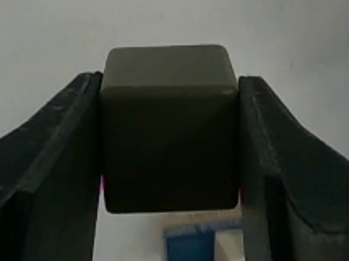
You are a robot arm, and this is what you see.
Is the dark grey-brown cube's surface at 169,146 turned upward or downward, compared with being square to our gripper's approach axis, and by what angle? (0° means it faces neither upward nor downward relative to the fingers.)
up by 34°
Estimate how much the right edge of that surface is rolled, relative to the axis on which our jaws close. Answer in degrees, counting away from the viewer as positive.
1
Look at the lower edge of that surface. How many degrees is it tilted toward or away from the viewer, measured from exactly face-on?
away by 26°
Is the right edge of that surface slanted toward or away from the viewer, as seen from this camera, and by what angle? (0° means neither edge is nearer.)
toward by 1°
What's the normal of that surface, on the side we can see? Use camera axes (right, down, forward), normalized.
(0.00, 0.42, -0.91)
